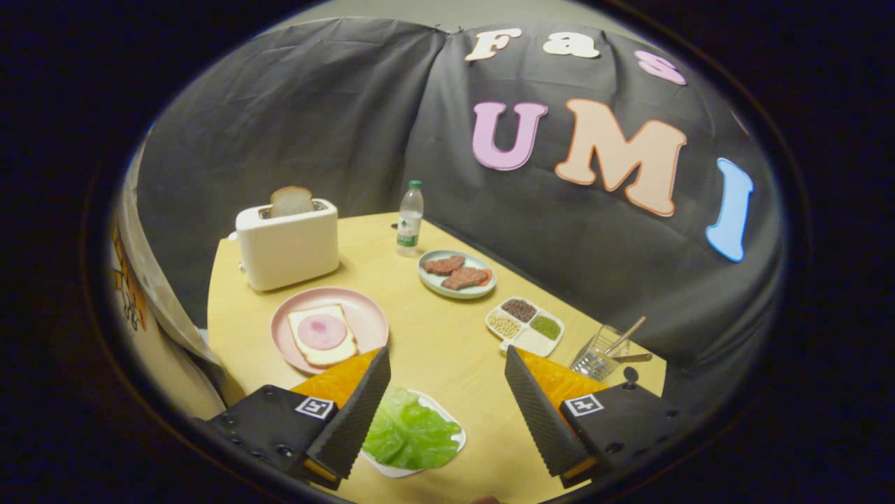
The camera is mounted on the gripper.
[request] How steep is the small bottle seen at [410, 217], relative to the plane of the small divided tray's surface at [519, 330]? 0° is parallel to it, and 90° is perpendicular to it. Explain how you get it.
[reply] Ends: lower [405, 255]; upper [416, 180]
Axis, upper to lower (right, down, forward): x=-0.15, y=0.93, z=0.34
Other normal: x=0.17, y=-0.84, z=-0.51
Result: 79°
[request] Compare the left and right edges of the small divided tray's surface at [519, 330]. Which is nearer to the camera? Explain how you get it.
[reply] Normal (right, down, forward): x=0.17, y=-0.84, z=-0.51
Result: the left edge
